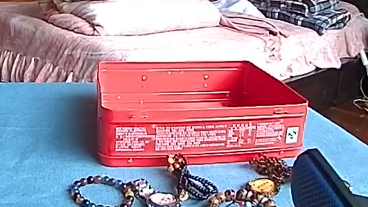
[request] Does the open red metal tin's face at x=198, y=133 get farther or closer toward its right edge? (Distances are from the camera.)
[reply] farther
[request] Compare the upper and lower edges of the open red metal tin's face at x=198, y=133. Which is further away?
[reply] lower
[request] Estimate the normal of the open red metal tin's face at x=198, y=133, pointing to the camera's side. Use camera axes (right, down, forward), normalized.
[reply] x=0.20, y=0.30, z=-0.93
